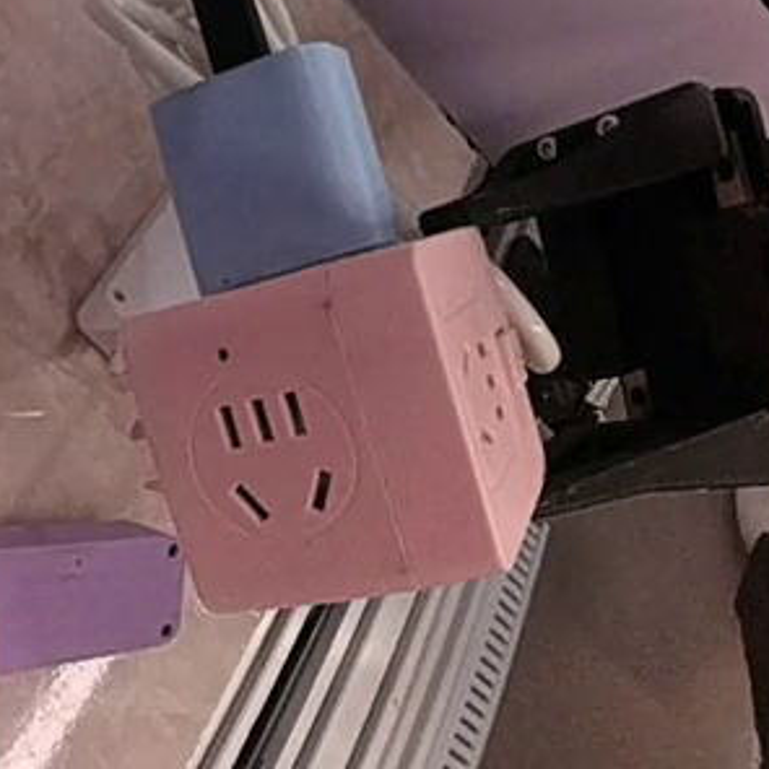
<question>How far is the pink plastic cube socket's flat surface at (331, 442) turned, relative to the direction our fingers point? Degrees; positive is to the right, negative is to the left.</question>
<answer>-19</answer>
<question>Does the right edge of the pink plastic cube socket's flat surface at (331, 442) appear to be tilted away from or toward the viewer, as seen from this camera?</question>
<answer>toward the viewer</answer>
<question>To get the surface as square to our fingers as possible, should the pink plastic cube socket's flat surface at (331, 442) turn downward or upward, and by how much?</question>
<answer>turn it 28° downward</answer>
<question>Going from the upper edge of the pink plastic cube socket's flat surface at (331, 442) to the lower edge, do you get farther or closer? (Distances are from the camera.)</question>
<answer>farther</answer>
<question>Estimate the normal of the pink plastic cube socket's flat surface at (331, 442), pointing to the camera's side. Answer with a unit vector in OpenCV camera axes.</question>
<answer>x=-0.25, y=0.22, z=-0.94</answer>
